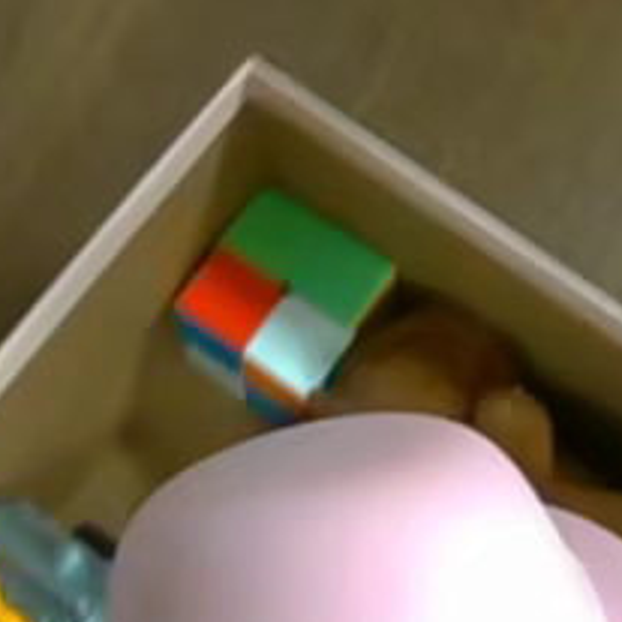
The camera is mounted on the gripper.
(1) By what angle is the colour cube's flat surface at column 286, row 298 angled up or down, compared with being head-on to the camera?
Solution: 19° up
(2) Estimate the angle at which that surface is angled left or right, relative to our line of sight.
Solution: 7° left
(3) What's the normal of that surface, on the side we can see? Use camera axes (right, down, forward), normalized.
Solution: x=-0.09, y=-0.31, z=-0.95
